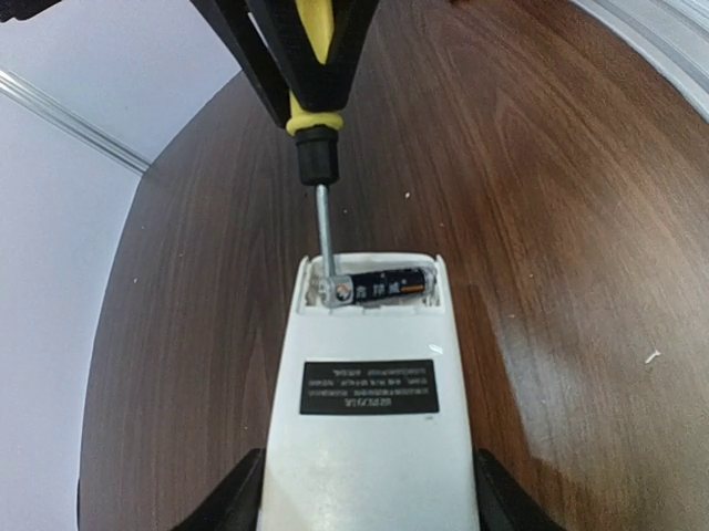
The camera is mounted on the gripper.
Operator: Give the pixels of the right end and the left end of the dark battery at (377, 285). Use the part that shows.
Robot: (435, 278) and (319, 293)
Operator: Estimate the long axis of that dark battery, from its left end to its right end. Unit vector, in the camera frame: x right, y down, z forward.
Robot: [0.99, -0.12, 0.12]
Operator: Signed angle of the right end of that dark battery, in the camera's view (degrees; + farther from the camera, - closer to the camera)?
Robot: 10
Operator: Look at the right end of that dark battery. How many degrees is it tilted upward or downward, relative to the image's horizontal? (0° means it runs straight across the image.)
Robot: Up by 7°.
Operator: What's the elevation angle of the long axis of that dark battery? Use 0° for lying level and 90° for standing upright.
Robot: 39°.
